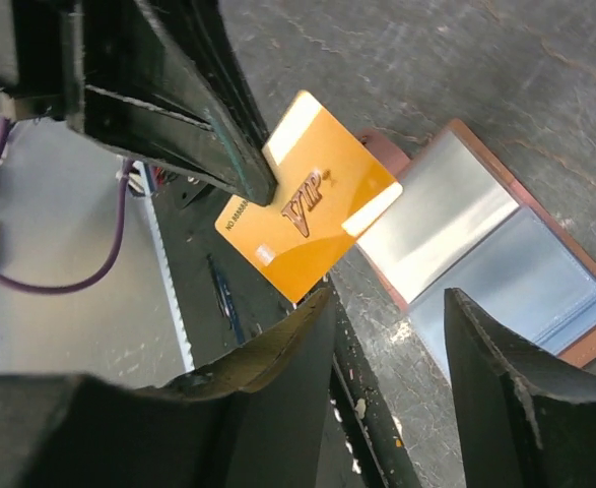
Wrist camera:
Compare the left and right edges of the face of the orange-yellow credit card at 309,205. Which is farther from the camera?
Left.
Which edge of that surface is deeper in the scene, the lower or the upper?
Lower.
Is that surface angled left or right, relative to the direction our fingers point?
Left.
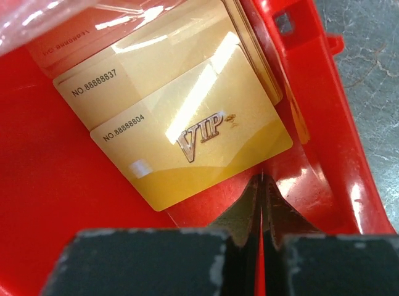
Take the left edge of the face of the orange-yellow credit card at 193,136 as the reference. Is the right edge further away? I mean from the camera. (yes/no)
No.
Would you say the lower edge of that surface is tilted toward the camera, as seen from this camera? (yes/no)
No.
